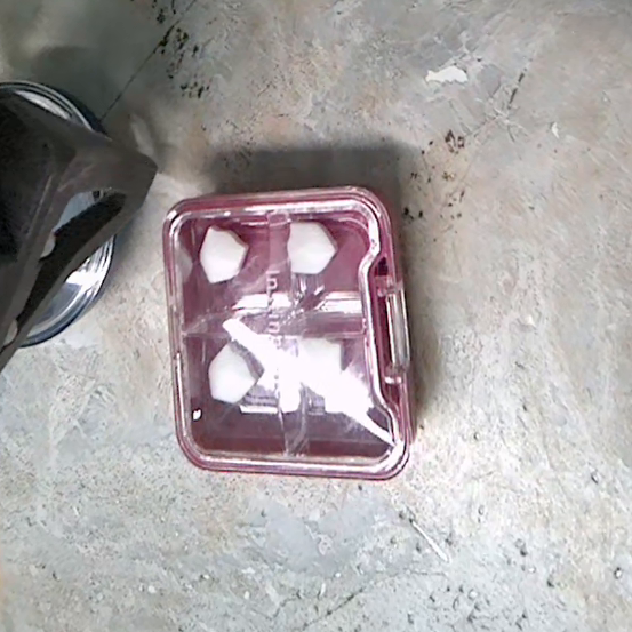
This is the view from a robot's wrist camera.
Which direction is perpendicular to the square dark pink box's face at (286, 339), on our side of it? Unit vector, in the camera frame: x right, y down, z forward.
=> (-0.37, 0.25, -0.89)
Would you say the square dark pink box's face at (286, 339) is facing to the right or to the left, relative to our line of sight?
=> left
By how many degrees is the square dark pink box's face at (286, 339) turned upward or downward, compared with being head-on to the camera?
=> down by 17°
